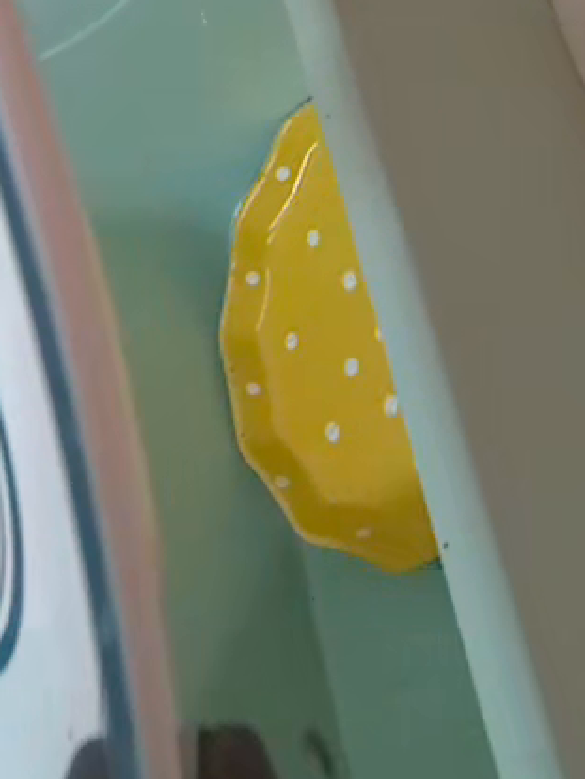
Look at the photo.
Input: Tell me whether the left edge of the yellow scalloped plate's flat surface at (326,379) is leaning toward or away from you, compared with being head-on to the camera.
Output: Away from me.
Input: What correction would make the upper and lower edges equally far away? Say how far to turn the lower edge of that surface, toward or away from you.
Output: Turn it 7° away from me.
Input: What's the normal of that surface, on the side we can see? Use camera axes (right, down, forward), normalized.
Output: (-0.68, -0.09, -0.73)
